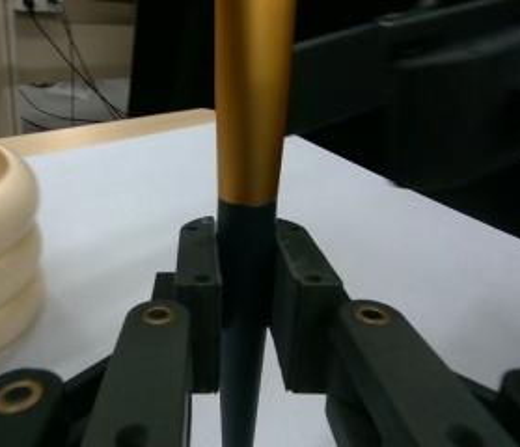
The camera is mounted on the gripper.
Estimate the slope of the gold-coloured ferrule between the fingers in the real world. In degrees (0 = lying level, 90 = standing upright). 77 degrees
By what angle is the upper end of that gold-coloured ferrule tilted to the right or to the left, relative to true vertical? 11 degrees left
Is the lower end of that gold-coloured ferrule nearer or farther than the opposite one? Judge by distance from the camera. farther
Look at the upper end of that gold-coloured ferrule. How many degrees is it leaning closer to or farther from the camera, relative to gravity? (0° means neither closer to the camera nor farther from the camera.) 6 degrees farther
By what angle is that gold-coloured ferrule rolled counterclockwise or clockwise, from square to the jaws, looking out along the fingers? 0 degrees
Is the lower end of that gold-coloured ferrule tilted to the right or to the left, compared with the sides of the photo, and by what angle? 2 degrees left
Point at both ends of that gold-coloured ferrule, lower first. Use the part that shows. <246, 204> and <254, 0>
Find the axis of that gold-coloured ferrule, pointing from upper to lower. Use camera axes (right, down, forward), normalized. (-0.05, 0.90, 0.43)
